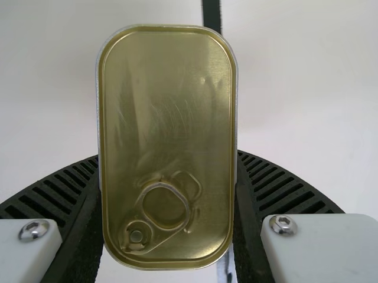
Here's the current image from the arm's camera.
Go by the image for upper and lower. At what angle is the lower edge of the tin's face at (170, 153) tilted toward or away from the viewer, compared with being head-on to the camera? Away from the viewer by 6 degrees.
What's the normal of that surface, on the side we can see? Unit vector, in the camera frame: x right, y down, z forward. (0.06, 0.05, -1.00)
